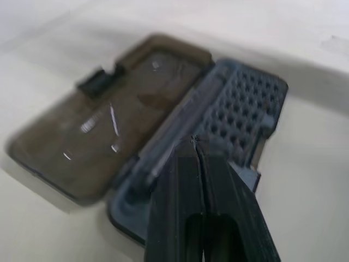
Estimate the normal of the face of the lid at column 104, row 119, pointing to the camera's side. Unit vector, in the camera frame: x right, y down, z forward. x=0.10, y=-0.61, z=-0.78
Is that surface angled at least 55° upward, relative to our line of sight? no
